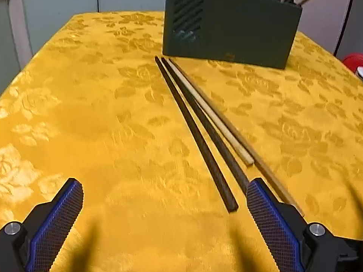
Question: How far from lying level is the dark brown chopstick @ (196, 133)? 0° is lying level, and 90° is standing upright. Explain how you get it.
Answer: Ends: lower (234, 211); upper (155, 56)
Axis, upper to lower (right, down, forward): x=0.30, y=0.67, z=-0.68
Up: x=0.12, y=-0.72, z=-0.69
Result: 1°

